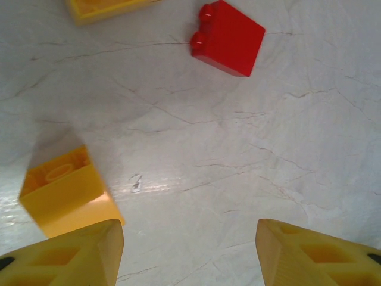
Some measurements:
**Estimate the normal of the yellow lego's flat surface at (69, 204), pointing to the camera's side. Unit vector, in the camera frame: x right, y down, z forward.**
[0.47, 0.26, -0.84]

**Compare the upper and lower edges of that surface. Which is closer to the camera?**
Upper

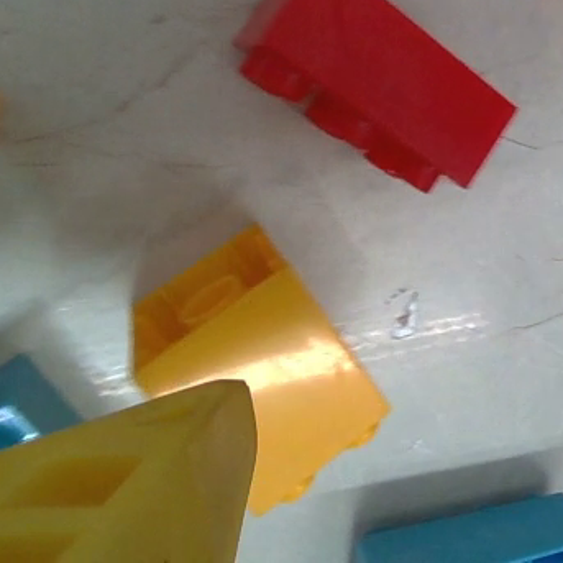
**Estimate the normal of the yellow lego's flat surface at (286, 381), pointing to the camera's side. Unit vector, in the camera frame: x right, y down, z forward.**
[0.20, 0.33, -0.92]

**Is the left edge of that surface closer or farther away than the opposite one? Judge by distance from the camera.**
Closer

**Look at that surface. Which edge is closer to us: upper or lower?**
Upper

